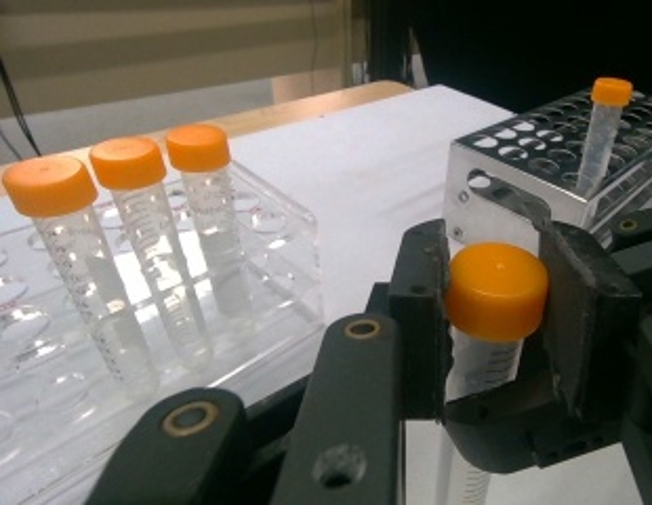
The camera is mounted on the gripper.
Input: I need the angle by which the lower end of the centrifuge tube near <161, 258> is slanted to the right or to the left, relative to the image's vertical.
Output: 20° right
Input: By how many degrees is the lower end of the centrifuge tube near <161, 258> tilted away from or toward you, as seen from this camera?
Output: 36° away
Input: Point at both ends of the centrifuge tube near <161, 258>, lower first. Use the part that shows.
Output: <201, 369> and <119, 138>
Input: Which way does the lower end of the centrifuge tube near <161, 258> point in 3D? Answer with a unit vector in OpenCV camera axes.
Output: (0.06, 0.80, 0.60)
